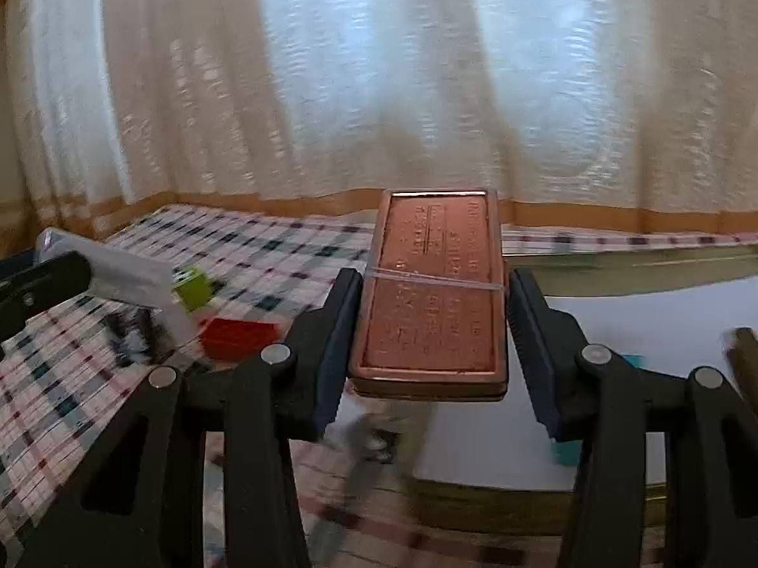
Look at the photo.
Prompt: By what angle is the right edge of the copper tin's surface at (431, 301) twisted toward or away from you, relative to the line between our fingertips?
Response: 5 deg toward.

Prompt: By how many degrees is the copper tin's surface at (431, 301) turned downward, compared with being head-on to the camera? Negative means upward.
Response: -31

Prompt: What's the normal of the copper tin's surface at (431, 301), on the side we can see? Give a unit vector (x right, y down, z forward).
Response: (-0.18, -0.55, -0.81)

